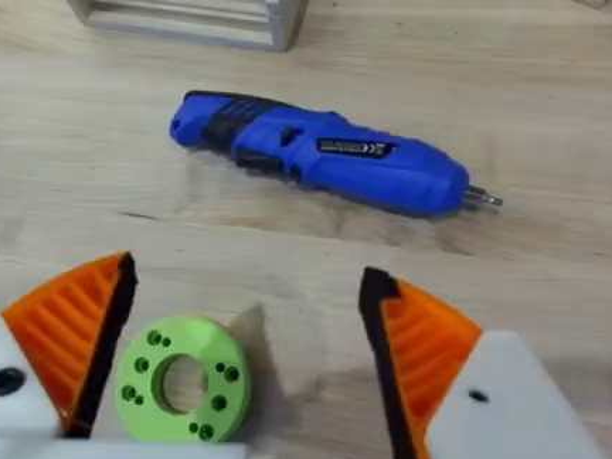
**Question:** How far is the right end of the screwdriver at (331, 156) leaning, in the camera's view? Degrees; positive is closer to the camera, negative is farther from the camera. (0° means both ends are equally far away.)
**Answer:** 13

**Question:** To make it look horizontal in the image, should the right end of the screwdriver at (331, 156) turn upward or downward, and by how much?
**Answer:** Turn it 17° upward

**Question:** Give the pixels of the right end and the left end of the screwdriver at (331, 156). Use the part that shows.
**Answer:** (501, 206) and (174, 109)

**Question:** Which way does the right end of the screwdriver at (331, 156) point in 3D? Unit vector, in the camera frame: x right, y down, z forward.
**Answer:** [0.92, 0.33, -0.20]

